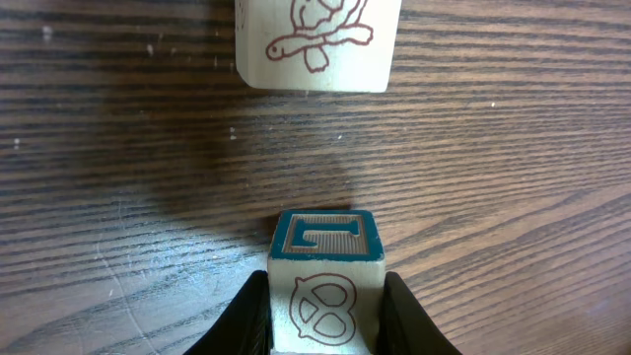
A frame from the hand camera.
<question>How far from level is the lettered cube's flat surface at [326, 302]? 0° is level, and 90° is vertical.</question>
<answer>22°.</answer>
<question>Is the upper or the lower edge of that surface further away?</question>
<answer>The lower edge.</answer>
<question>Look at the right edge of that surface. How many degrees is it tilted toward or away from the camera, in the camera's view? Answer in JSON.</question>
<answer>{"direction": "none", "degrees": 0}</answer>
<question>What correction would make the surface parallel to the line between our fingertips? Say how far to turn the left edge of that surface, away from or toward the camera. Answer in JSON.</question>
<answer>{"turn": "toward", "degrees": 1}</answer>
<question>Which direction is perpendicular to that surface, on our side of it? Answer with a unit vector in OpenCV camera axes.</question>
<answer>x=-0.03, y=0.22, z=-0.97</answer>
